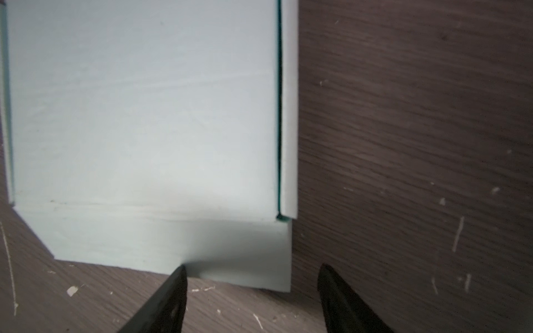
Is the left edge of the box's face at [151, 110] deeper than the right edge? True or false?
true
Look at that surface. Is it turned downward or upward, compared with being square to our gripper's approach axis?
up
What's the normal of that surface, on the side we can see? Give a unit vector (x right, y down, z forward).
x=-0.13, y=0.17, z=-0.98
